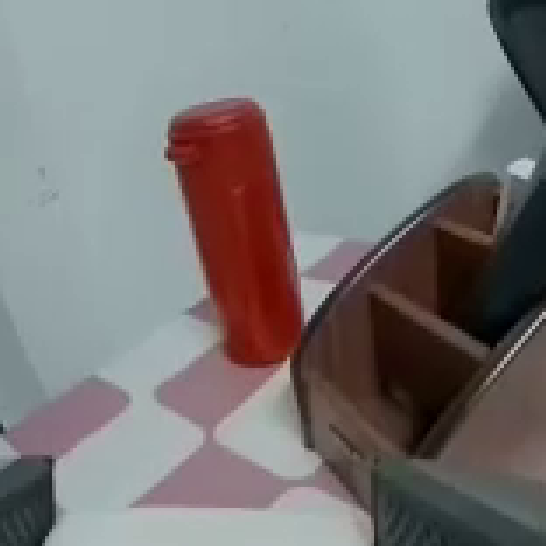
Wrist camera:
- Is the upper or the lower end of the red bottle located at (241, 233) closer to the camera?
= the upper end
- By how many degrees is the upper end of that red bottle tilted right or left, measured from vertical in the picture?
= left by 13°
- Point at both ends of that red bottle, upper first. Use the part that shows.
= (211, 101) and (271, 367)
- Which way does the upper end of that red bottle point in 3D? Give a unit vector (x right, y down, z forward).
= (-0.18, -0.87, -0.46)
